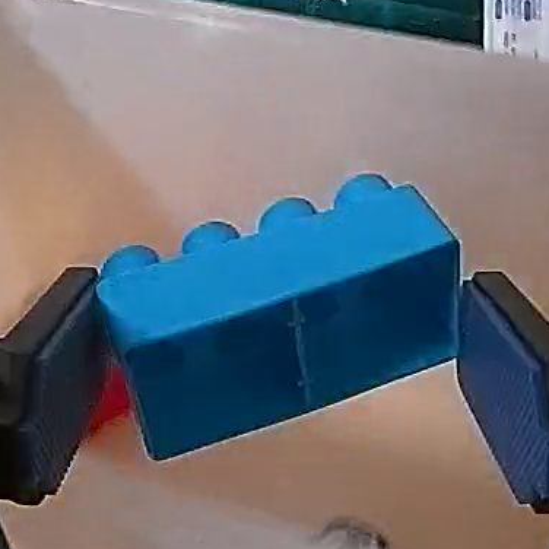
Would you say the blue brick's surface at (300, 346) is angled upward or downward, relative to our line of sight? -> Down
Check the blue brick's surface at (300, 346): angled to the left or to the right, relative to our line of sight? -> Right
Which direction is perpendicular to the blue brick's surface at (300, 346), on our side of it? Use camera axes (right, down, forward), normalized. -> (0.33, 0.45, -0.83)
